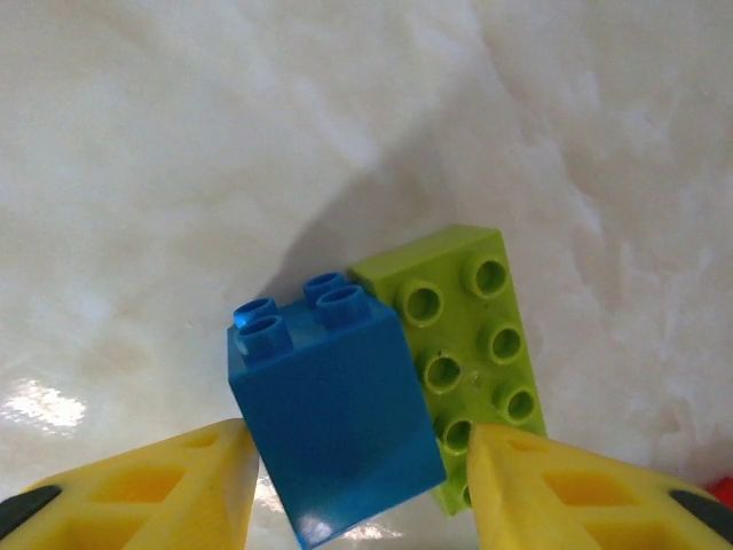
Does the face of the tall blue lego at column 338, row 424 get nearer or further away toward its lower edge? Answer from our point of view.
further away

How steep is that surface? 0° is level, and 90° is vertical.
1°

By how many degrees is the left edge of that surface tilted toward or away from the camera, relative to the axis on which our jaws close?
toward the camera by 16°

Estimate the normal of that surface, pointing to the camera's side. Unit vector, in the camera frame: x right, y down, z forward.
(0.29, 0.16, -0.94)

